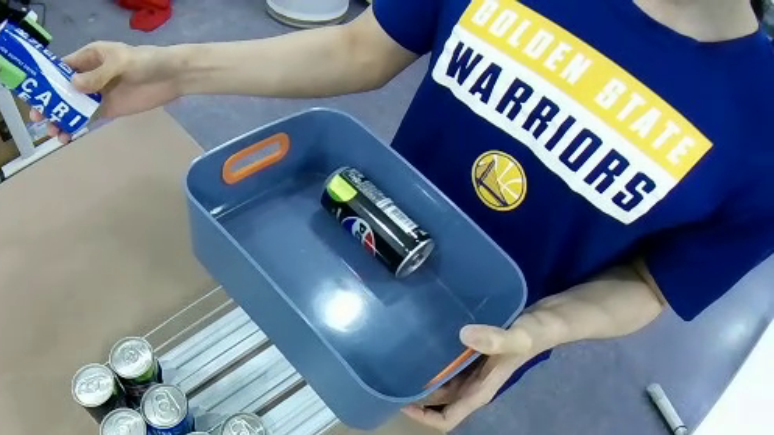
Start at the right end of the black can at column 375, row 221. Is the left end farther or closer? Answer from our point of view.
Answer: farther
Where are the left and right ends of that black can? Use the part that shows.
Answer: column 329, row 177 and column 419, row 266
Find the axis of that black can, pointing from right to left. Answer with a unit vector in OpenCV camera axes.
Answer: x=-0.68, y=-0.67, z=0.28
